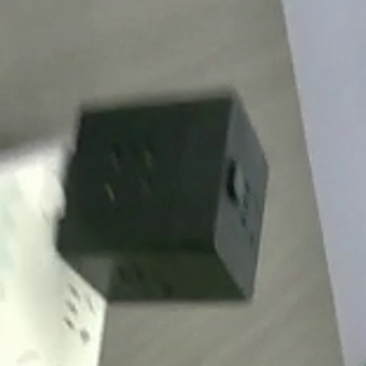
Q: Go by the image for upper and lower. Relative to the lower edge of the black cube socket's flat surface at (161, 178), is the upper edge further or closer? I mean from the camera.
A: further
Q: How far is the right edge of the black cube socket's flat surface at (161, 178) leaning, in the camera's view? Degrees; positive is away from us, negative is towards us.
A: -20
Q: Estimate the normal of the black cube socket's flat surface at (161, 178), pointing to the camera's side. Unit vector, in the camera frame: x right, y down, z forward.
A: (-0.28, -0.45, -0.85)
